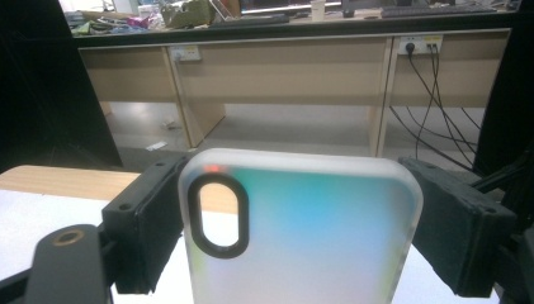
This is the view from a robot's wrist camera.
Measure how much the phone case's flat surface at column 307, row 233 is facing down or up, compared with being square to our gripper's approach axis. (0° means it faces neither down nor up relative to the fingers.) 6 deg down
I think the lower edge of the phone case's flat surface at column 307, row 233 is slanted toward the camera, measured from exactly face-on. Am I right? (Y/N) N
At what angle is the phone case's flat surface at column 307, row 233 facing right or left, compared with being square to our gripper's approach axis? 2 deg left
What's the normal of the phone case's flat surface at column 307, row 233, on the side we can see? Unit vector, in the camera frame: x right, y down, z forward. [-0.03, 0.39, -0.92]
